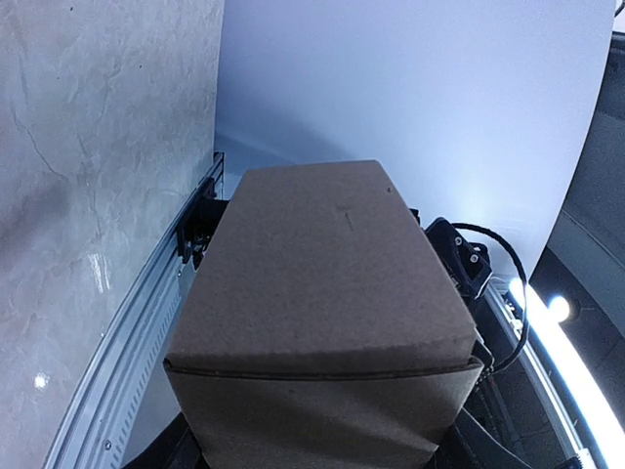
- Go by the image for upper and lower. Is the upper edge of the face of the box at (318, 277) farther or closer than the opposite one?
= Farther
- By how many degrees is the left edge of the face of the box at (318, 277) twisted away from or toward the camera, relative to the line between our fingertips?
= Away from the camera by 1 degree
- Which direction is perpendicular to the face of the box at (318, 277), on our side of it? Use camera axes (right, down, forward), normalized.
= [-0.04, -0.85, -0.52]
